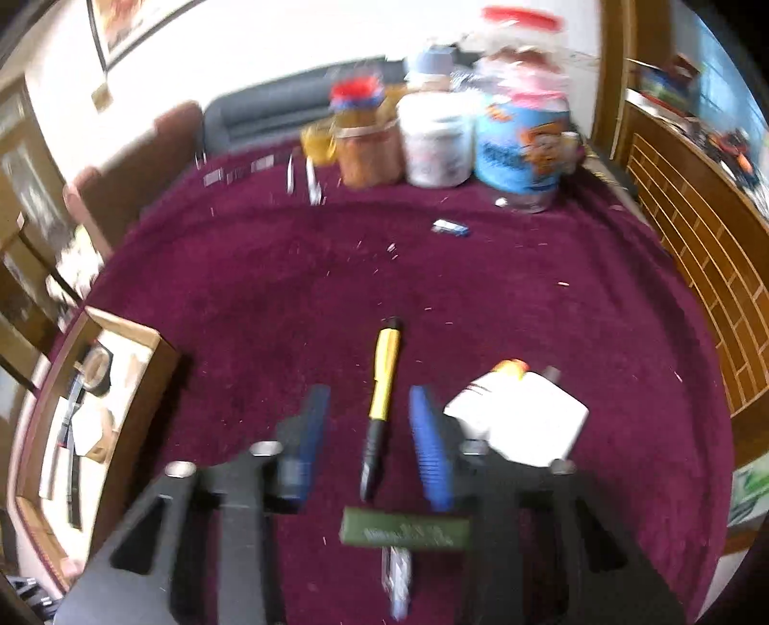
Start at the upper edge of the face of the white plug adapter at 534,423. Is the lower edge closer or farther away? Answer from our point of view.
closer

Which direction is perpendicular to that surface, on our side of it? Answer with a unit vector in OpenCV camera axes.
x=-0.16, y=-0.66, z=-0.73

